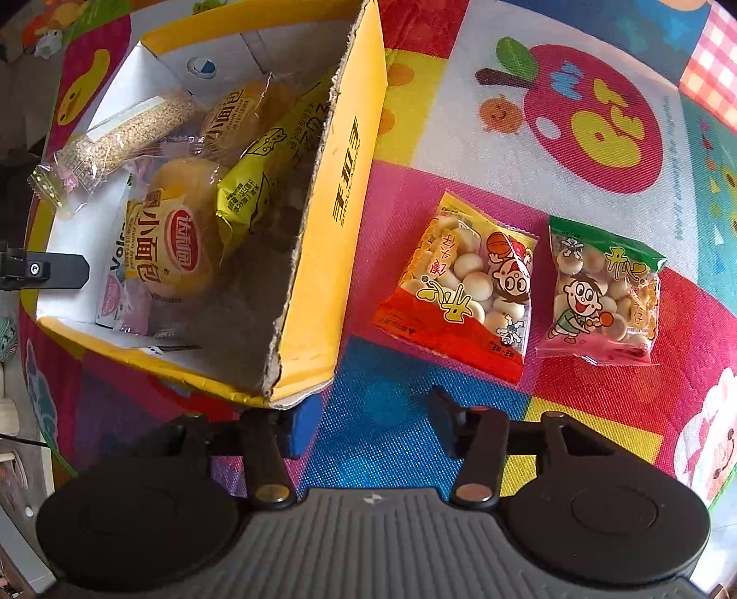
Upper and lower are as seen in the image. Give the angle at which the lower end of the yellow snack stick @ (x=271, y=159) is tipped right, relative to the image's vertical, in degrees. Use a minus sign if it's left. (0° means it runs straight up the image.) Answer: -37
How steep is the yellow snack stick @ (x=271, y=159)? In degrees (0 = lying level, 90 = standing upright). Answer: 19 degrees
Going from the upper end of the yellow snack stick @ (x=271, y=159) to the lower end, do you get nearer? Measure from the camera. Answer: yes
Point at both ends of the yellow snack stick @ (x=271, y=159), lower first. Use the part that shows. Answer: (x=211, y=248) and (x=340, y=78)
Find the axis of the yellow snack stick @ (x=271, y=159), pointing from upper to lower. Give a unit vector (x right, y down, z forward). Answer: (-0.34, 0.85, -0.40)
